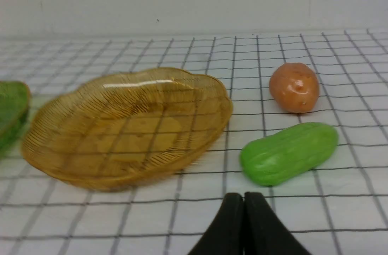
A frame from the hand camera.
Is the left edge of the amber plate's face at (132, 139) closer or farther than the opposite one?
Farther.

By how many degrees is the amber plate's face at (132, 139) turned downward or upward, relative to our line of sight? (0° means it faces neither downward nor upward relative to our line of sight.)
Upward by 55°.

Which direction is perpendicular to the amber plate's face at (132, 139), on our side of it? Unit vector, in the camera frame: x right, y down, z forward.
[-0.13, -0.82, -0.56]

